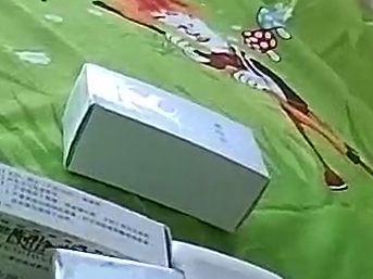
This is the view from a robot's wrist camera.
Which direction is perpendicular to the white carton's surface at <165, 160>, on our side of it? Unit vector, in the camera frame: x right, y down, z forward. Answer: (0.15, 0.49, -0.86)
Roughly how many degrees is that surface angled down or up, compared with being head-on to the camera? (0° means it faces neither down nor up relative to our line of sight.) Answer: Down by 31°.
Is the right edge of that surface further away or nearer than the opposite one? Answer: Further away.
